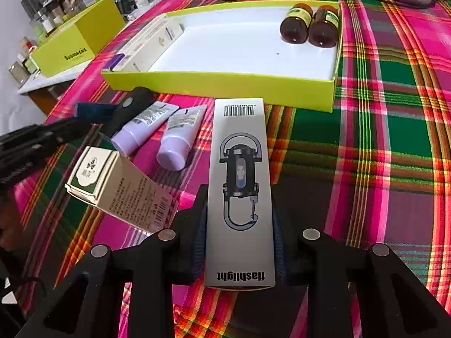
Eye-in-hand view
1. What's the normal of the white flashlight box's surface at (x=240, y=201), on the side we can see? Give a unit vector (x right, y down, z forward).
[-0.12, -0.44, -0.89]
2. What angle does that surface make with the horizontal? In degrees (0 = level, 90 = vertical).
10°.
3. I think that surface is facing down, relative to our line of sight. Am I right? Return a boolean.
False
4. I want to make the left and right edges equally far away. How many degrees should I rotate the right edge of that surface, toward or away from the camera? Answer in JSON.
{"turn": "away", "degrees": 4}
